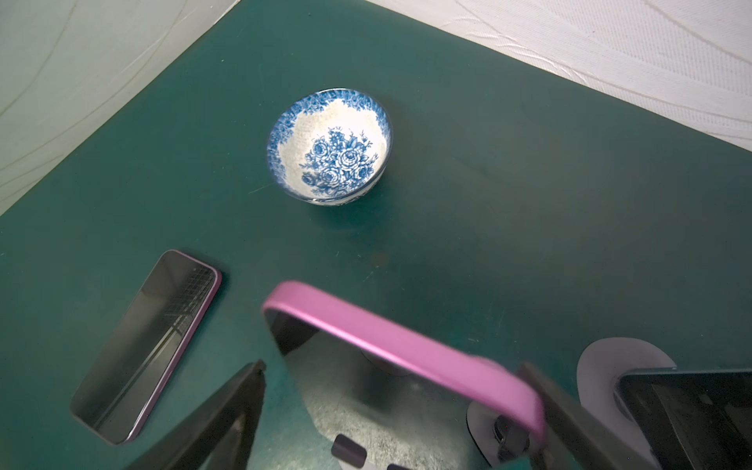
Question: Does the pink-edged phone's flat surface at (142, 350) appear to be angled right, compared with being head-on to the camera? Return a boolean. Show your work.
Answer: Normal (right, down, forward): (-0.13, -0.31, -0.94)
Result: False

